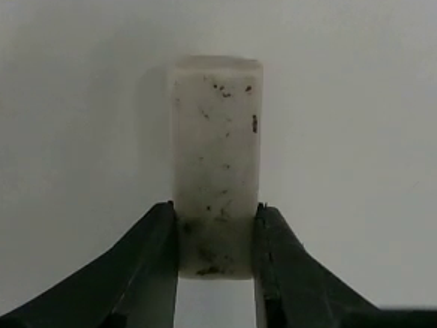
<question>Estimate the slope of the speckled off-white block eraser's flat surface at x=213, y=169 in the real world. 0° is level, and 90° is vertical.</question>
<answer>6 degrees</answer>
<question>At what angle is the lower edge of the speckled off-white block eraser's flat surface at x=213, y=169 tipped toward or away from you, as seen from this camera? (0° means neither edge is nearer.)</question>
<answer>away from me by 22 degrees</answer>
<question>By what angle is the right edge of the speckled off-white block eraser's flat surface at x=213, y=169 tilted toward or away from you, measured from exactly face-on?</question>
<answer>toward me by 1 degree</answer>
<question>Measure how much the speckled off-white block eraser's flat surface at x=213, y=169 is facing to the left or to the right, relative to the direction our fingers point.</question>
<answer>to the right by 1 degree</answer>
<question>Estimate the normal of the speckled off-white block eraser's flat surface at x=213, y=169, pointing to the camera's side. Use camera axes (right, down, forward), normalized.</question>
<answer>x=-0.01, y=0.37, z=-0.93</answer>
